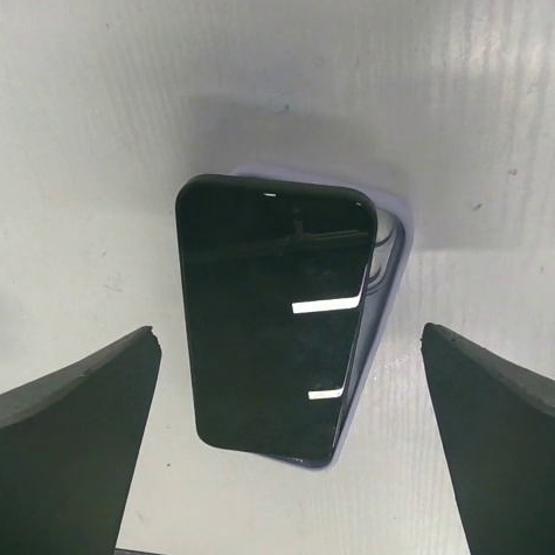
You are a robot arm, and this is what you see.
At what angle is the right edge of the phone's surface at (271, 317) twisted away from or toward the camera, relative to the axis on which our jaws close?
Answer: Toward by 9 degrees
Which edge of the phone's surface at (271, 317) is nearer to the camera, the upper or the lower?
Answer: Upper
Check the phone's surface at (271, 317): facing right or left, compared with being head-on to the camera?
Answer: Left
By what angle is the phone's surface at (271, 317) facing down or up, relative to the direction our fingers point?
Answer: Up by 19 degrees
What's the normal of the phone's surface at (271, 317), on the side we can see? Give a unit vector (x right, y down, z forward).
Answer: [-0.20, 0.52, -0.83]
